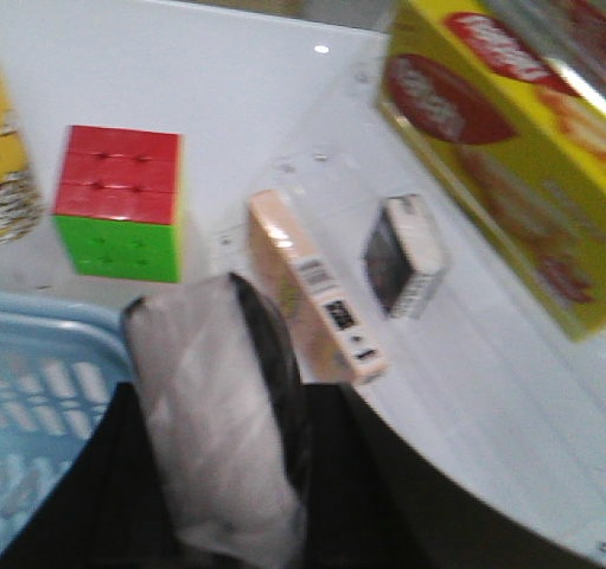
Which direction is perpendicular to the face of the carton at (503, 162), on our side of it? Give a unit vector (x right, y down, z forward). (-0.85, 0.40, -0.34)
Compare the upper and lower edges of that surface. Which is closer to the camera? the upper edge
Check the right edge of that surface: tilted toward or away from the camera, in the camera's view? toward the camera
